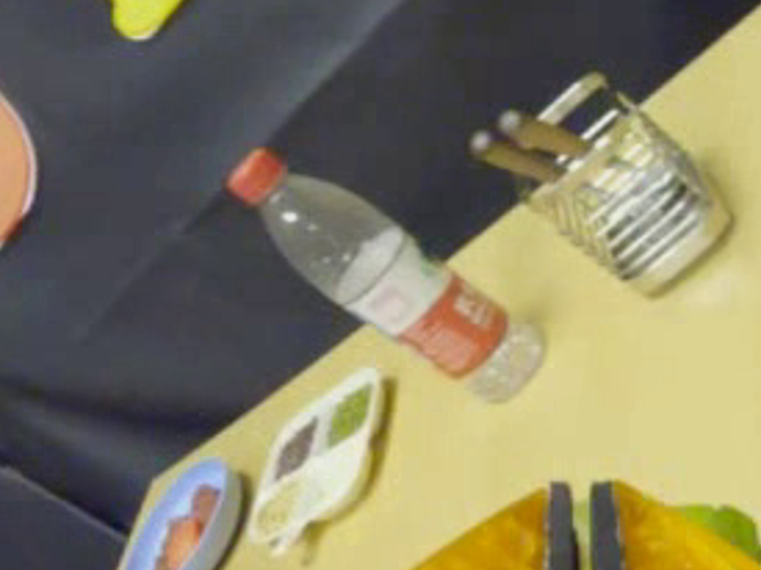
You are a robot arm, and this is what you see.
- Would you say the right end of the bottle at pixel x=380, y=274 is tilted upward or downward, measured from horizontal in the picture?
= Downward
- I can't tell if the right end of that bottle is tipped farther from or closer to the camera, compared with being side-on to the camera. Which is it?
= Farther from the camera
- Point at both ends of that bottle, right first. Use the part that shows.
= x=526, y=380 and x=241, y=162
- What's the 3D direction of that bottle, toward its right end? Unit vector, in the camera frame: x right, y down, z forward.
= x=0.73, y=0.63, z=0.26
